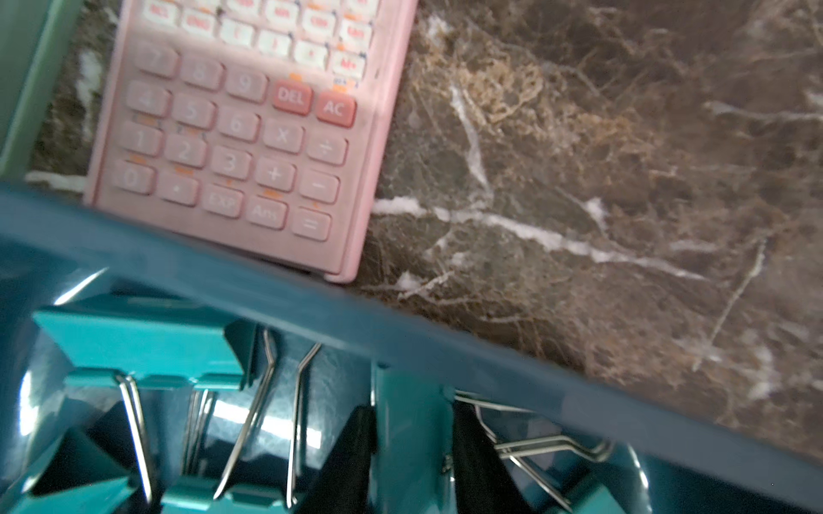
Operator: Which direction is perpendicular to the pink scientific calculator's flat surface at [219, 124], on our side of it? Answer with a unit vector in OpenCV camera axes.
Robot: (0.04, 0.05, -1.00)
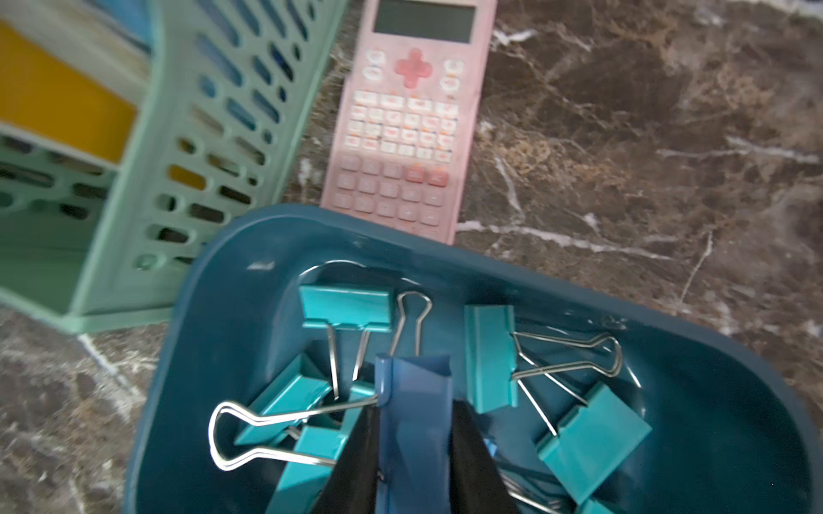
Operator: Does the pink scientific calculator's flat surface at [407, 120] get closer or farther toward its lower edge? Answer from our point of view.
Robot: closer
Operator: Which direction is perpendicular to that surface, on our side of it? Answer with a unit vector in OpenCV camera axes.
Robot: (-0.07, -0.07, -0.99)
